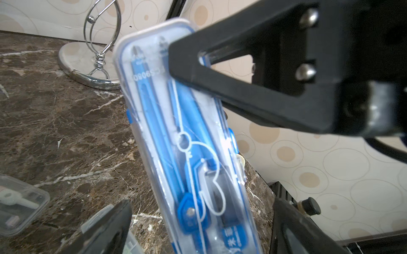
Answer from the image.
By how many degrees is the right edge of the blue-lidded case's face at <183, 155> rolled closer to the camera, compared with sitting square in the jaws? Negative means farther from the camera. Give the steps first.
Normal (right, down, forward): x=0.13, y=0.01, z=-0.99
Line between the fingertips: x=1.00, y=0.00, z=0.01
Result: -7
